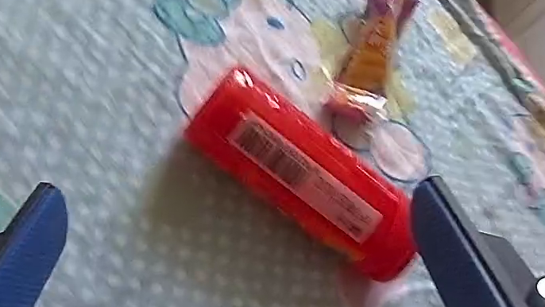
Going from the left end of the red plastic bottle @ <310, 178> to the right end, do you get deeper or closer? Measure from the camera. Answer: deeper
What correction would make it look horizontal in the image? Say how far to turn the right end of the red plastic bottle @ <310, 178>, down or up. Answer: turn it 38° up
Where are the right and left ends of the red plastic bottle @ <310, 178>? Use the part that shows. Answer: <413, 258> and <207, 96>
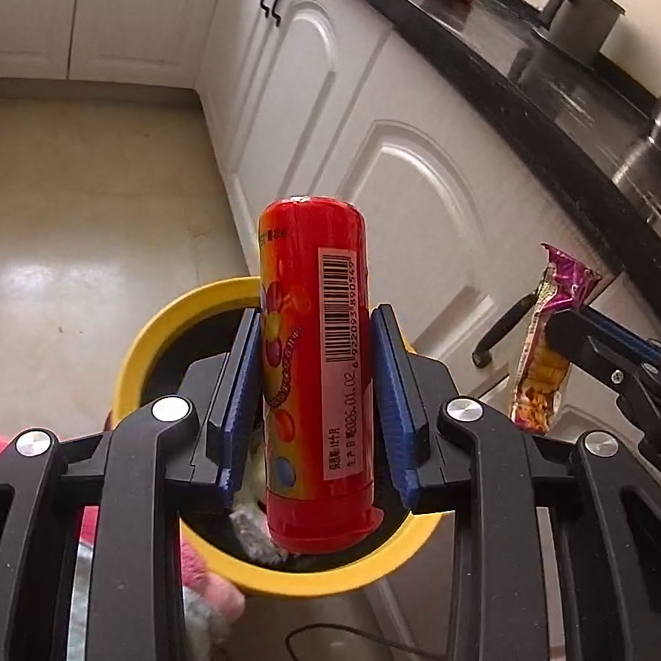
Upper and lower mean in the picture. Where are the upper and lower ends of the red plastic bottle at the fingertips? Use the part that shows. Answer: <309, 197> and <323, 552>
